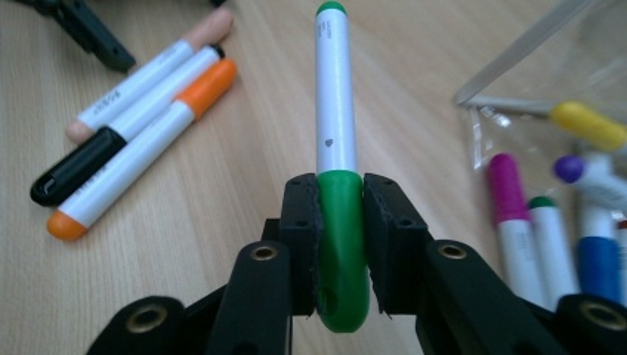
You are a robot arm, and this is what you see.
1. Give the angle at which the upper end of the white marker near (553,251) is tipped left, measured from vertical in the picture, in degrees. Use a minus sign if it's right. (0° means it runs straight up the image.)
13
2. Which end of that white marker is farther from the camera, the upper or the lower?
The upper end
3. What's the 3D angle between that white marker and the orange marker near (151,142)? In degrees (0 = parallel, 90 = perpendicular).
18°
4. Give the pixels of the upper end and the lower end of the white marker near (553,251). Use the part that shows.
(540,196) and (567,310)
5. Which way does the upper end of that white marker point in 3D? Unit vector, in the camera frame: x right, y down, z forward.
(0.17, -0.84, 0.52)
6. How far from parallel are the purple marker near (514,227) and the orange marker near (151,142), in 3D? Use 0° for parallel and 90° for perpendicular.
20°
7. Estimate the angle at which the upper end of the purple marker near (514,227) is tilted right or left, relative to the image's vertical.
Left by 10°
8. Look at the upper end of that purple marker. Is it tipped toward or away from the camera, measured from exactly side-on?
Away from the camera
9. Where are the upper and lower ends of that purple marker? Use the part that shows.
(501,153) and (527,307)
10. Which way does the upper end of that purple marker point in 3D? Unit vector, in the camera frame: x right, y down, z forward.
(0.14, -0.86, 0.49)
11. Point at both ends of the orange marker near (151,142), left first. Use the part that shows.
(54,236) and (233,63)
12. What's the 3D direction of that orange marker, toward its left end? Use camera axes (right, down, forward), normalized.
(-0.47, 0.74, -0.49)
